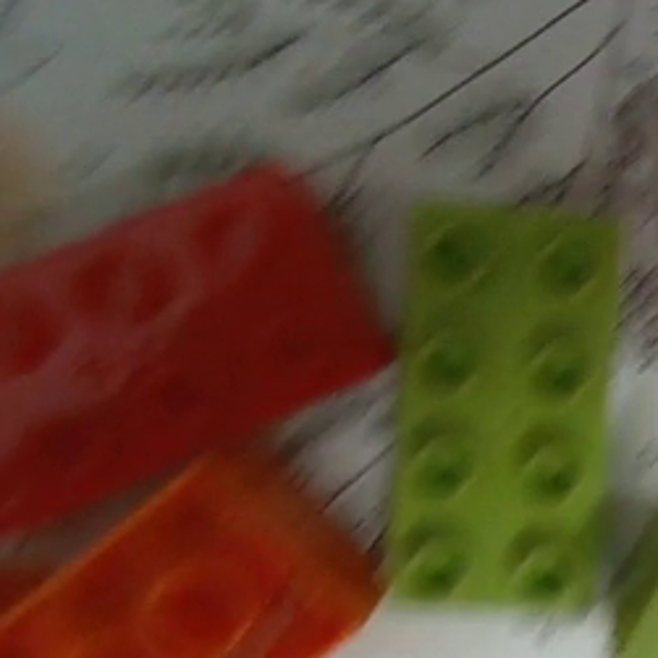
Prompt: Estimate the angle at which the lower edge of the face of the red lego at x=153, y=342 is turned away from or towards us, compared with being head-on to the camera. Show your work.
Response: Normal (right, down, forward): (-0.21, 0.12, -0.97)
Result: away from us by 8 degrees

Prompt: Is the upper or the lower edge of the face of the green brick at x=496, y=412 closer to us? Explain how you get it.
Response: Normal (right, down, forward): (-0.21, 0.10, -0.97)
Result: the upper edge

